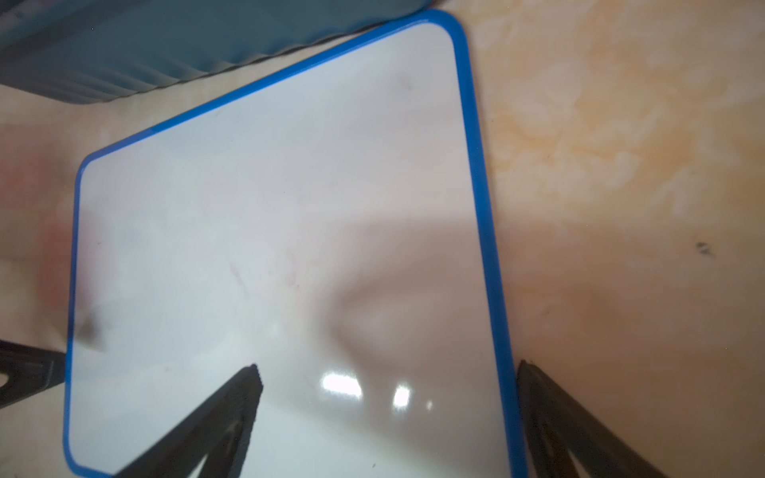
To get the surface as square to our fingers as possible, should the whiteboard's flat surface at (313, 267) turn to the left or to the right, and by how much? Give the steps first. Normal (right, down, forward): [-0.34, -0.06, -0.94]
Fingers: [0.00, -0.46, 0.89]
Result: turn it 23 degrees right
